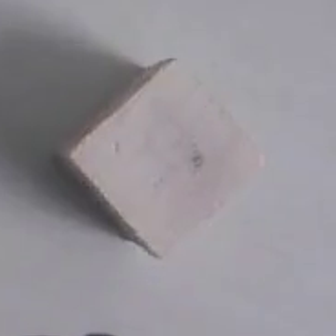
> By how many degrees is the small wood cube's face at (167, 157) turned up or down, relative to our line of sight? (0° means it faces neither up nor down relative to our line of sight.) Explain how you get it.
Normal (right, down, forward): x=0.26, y=0.03, z=-0.96
Result: 1 degree down
